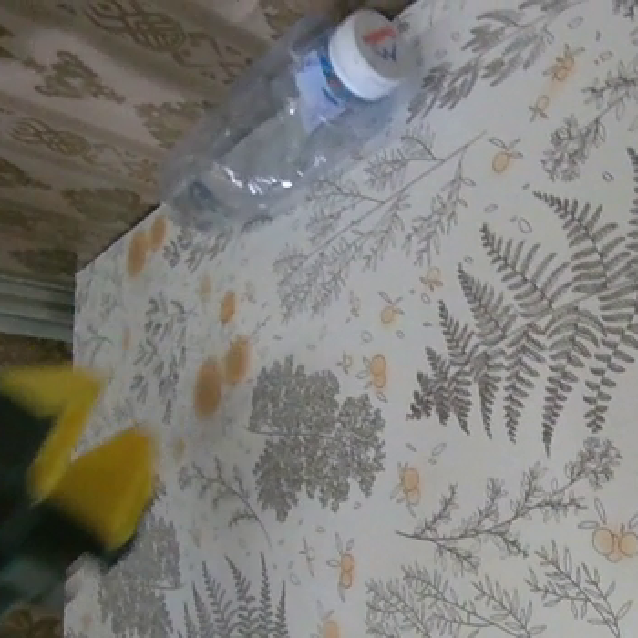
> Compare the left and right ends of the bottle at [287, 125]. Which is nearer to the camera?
The right end
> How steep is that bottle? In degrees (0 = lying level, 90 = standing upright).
2°
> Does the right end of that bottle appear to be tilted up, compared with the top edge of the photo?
Yes
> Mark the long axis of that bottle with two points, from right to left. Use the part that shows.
[403, 32] and [173, 217]
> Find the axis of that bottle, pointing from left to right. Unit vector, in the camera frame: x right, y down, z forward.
[0.53, -0.23, -0.82]
